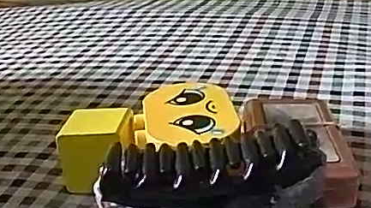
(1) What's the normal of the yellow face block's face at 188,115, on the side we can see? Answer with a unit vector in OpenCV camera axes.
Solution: x=-0.09, y=-0.91, z=-0.40
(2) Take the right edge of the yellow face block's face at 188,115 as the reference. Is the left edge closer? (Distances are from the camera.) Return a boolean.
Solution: false
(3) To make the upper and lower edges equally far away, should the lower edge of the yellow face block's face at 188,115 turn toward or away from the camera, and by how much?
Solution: turn it away from the camera by 65°
